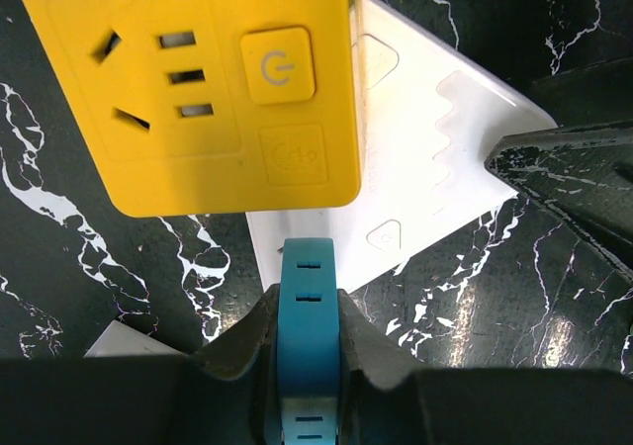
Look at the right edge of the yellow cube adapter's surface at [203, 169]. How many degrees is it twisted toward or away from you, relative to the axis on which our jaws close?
toward by 4°
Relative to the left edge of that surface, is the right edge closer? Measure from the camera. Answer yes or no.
yes
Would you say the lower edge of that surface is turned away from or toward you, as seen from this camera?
away
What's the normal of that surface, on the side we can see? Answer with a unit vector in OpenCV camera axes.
(-0.07, 0.51, -0.86)
